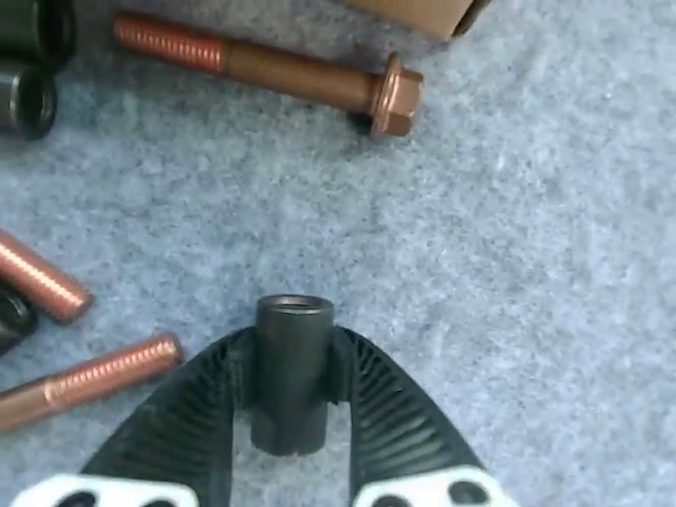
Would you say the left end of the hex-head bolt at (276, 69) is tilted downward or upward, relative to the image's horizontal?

up

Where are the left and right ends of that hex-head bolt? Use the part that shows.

(114, 27) and (418, 107)

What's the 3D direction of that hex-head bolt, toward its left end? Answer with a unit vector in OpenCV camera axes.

(-0.97, -0.24, -0.01)

